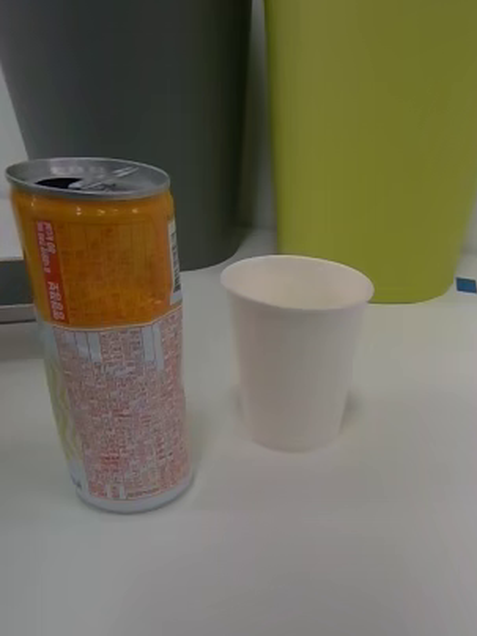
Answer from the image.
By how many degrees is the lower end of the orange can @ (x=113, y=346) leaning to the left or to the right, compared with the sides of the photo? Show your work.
Ends: lower (x=138, y=511); upper (x=86, y=158)
Result: Right by 8 degrees.

